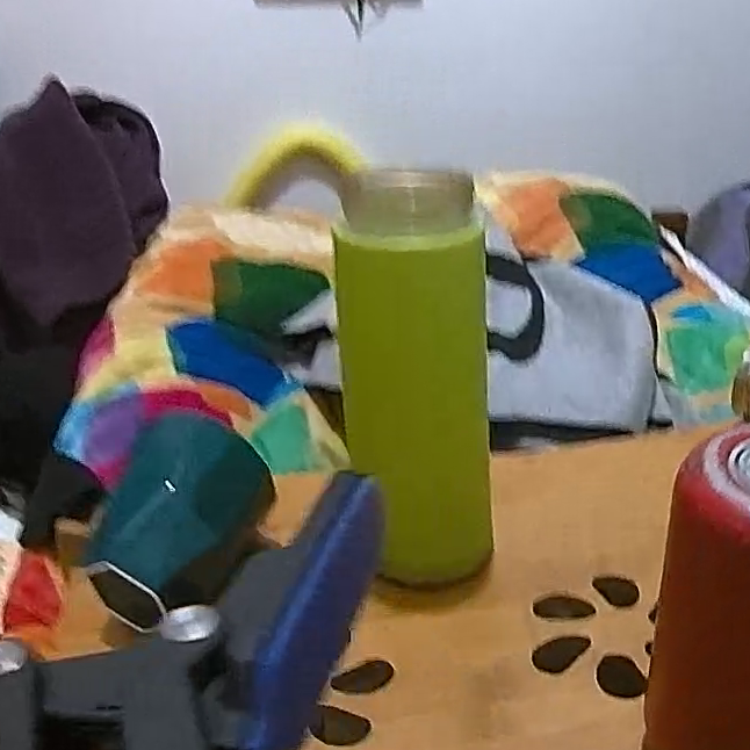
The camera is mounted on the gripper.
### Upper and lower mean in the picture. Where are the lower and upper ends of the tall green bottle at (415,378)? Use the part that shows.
(451,587) and (391,166)

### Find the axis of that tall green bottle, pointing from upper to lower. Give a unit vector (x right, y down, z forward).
x=0.14, y=0.90, z=0.41

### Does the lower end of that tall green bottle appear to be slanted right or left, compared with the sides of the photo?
Right.

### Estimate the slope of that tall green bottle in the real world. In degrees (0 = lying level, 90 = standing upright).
86°.

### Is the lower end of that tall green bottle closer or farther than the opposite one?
Farther.

